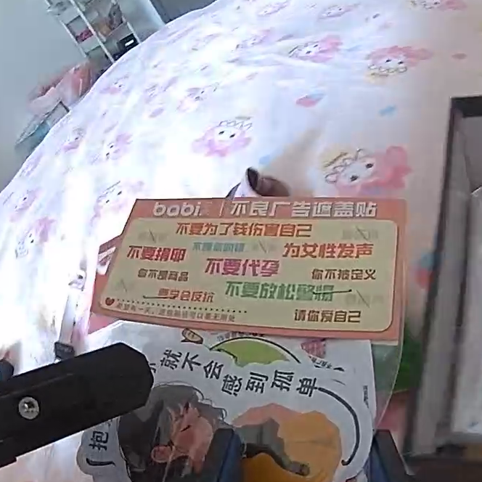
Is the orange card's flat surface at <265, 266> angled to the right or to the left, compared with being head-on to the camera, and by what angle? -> left by 15°
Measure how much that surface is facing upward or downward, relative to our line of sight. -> up by 30°
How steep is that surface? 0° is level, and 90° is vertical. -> 15°
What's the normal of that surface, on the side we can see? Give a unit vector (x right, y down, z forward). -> [-0.27, -0.54, -0.80]
